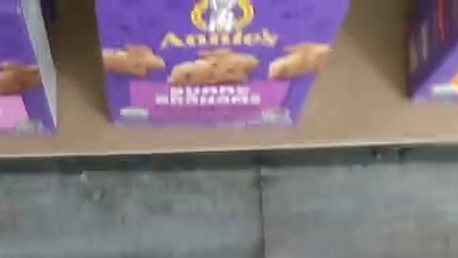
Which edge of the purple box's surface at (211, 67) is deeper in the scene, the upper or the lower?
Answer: the lower edge
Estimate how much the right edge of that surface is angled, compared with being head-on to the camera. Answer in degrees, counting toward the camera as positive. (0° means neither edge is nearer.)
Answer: -3
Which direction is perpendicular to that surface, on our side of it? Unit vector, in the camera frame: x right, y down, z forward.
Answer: [0.02, 0.94, -0.35]
